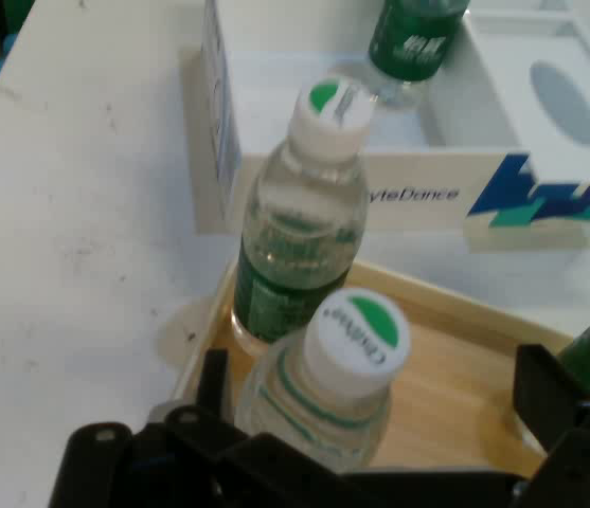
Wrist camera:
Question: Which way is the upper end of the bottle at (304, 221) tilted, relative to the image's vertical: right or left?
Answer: right

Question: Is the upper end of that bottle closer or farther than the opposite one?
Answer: closer

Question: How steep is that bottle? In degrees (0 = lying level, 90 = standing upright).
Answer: 81 deg

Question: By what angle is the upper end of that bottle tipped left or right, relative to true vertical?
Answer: 2 deg right

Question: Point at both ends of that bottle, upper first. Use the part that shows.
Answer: (353, 80) and (257, 356)

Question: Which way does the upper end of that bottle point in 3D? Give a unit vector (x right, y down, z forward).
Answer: x=0.23, y=-0.68, z=-0.70

